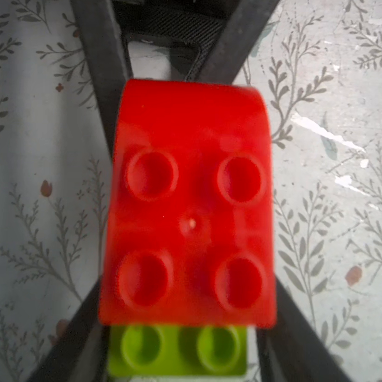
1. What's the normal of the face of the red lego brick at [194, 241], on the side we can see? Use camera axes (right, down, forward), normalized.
x=0.03, y=0.05, z=-1.00
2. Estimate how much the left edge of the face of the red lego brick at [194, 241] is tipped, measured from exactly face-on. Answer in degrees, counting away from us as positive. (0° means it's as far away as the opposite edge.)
-2
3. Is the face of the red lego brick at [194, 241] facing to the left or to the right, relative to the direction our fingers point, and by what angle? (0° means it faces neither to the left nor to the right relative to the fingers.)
1 degree right.
